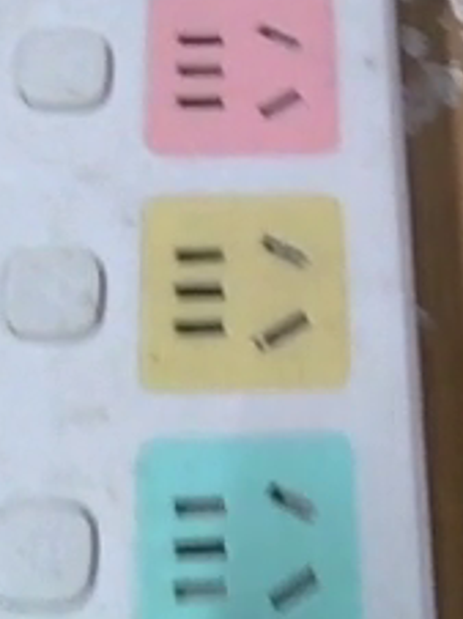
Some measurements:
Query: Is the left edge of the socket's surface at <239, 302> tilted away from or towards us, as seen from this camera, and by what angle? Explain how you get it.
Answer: Normal (right, down, forward): (-0.03, -0.31, -0.95)
Result: 2° away
